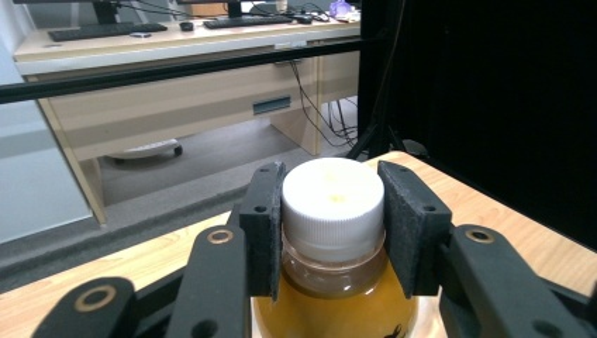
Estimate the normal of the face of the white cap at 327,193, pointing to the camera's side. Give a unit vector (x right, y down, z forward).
x=-0.02, y=-0.83, z=-0.56
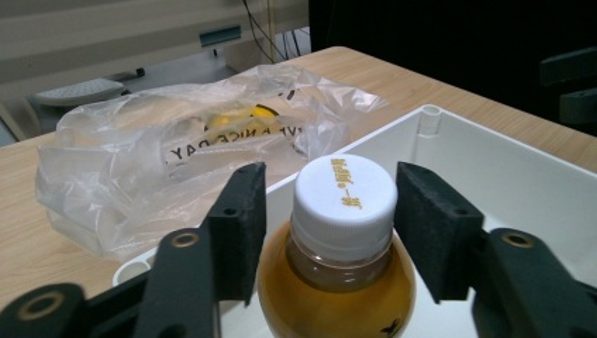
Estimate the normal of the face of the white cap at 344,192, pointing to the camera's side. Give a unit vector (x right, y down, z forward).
x=0.02, y=-0.76, z=-0.65
